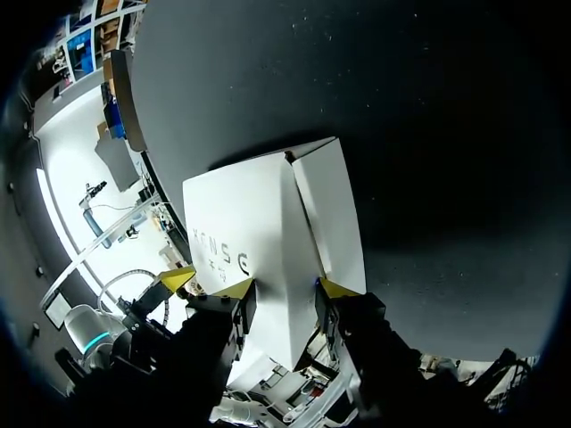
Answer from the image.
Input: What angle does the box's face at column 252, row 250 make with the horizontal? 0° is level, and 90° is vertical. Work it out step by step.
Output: Normal (right, down, forward): (-0.71, 0.15, -0.69)
Up: (-0.65, 0.52, -0.56)
Result: 23 deg
